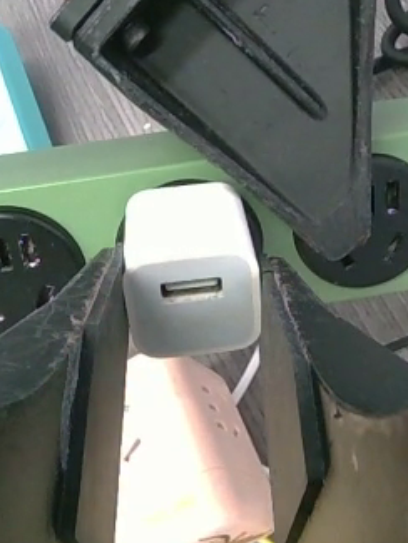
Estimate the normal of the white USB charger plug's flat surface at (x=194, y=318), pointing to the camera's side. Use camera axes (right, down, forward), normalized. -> x=0.05, y=0.53, z=-0.85
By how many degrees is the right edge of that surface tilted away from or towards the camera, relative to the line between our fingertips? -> 3 deg away
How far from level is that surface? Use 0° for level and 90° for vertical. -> 54 deg
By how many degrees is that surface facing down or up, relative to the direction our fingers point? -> 25 deg up
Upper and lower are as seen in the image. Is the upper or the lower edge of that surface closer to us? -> Upper
